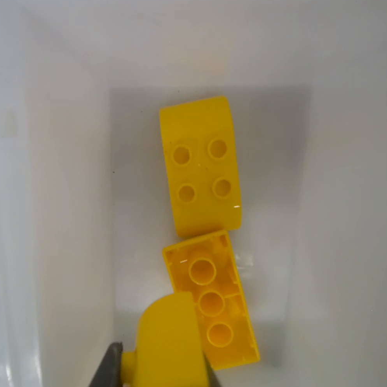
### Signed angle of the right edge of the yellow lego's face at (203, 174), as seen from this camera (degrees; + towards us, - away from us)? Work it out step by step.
Normal (right, down, forward): (0.01, 0.07, -1.00)
Result: -3

